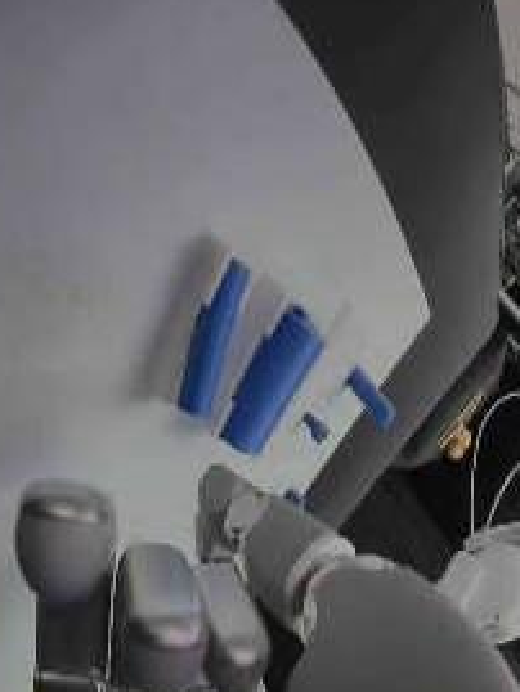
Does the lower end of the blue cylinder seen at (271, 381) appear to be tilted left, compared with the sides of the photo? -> yes
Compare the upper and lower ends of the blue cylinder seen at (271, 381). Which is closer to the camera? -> upper
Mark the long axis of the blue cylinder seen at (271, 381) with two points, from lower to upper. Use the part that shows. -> (236, 448) and (308, 315)
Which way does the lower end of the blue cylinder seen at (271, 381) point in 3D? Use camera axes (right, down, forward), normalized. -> (-0.52, 0.83, 0.21)
